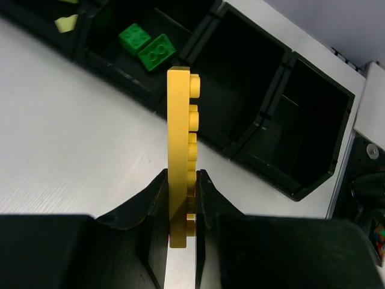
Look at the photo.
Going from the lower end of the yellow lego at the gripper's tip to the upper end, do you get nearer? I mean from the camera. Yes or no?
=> yes
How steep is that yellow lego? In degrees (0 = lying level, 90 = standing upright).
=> 32°
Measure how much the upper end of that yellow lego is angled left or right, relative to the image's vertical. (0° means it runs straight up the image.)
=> 0°
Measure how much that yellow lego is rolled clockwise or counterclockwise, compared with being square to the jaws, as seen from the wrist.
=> 1° clockwise
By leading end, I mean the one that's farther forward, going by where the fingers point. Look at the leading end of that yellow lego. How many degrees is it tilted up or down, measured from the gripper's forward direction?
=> 59° up
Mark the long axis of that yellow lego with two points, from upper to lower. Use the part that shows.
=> column 181, row 67 and column 180, row 247
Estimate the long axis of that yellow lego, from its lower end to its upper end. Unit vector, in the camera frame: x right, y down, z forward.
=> [0.02, -0.95, -0.32]
